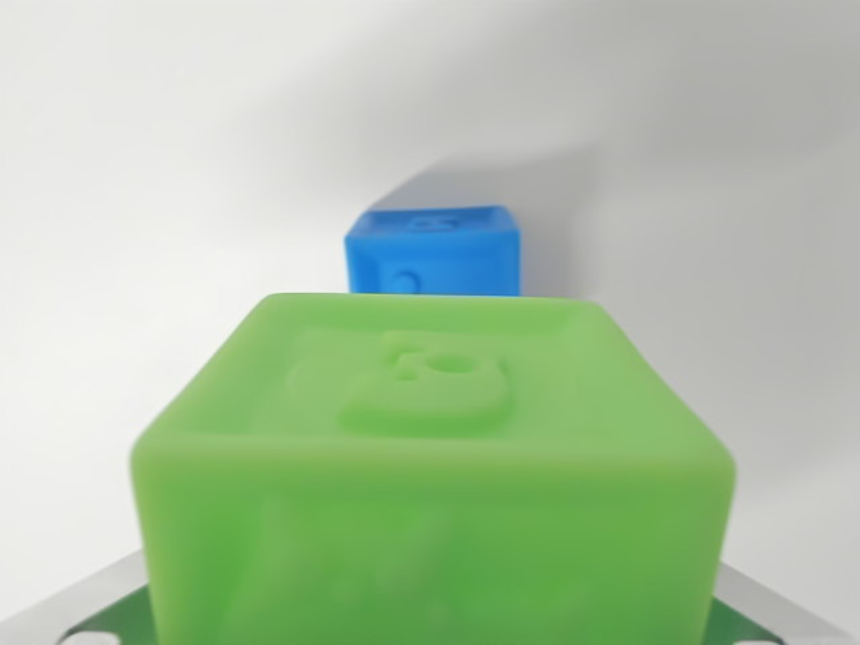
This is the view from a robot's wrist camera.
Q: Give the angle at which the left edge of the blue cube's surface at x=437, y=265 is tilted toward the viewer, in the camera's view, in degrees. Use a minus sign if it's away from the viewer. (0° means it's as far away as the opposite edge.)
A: 0
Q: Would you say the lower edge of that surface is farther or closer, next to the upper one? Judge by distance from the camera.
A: farther
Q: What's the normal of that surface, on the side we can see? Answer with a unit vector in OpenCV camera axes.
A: [-0.01, 0.33, -0.95]
